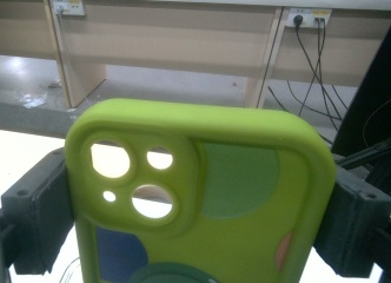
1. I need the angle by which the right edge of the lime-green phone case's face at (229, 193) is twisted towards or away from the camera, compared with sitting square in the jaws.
9 degrees towards
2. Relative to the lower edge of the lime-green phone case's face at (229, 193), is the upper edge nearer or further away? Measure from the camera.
Nearer
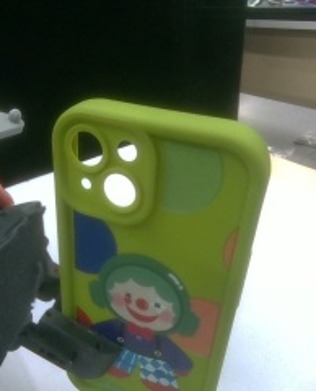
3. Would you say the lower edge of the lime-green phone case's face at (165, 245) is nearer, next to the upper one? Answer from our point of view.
No
